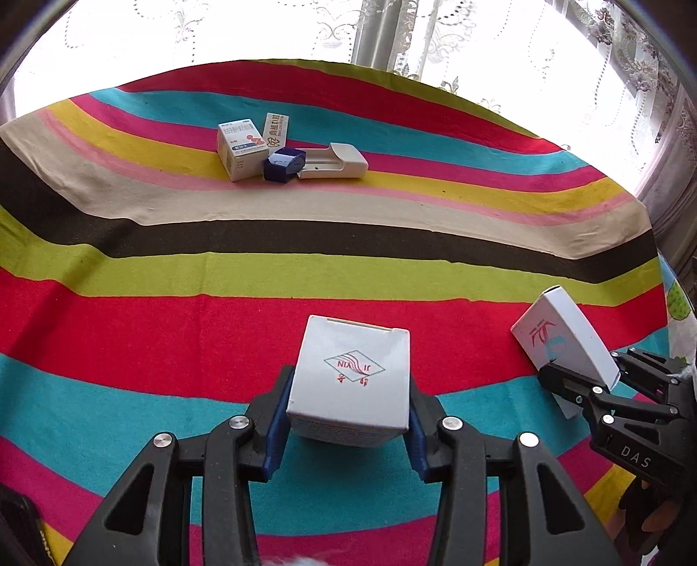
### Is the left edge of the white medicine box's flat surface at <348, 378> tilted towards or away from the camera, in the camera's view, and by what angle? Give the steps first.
Normal (right, down, forward): (0.09, -0.65, -0.75)
Result: 6° towards

